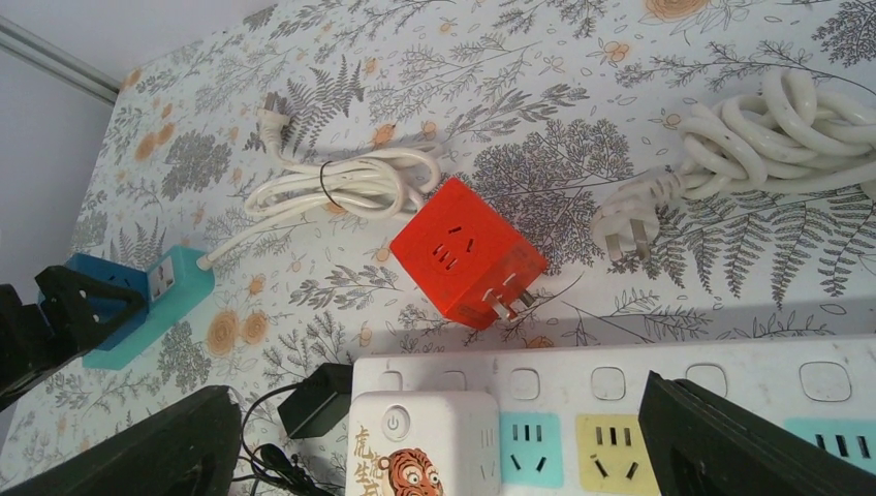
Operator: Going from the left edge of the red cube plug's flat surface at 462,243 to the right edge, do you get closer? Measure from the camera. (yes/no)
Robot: Yes
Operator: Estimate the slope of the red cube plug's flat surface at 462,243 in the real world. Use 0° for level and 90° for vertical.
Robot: 0 degrees
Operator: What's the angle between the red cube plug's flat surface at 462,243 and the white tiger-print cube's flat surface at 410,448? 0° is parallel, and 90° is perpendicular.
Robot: 1 degree
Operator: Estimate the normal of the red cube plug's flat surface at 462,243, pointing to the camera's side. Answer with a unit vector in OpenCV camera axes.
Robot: (-0.46, -0.29, -0.84)
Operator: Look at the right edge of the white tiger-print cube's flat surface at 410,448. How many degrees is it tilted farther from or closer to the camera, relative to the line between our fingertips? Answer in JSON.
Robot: {"direction": "closer", "degrees": 24}
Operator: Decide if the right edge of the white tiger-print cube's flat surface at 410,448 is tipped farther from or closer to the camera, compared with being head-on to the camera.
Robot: Closer
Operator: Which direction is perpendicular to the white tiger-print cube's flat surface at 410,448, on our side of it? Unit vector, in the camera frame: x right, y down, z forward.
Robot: (-0.45, -0.28, -0.85)
